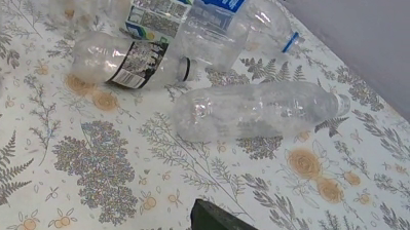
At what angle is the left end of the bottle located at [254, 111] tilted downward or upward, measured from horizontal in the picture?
downward by 6 degrees
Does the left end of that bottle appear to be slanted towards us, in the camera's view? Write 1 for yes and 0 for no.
1
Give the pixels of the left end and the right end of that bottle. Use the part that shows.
[172, 120] and [349, 101]
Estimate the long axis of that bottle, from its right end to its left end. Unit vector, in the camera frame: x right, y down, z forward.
(-0.95, 0.10, -0.29)
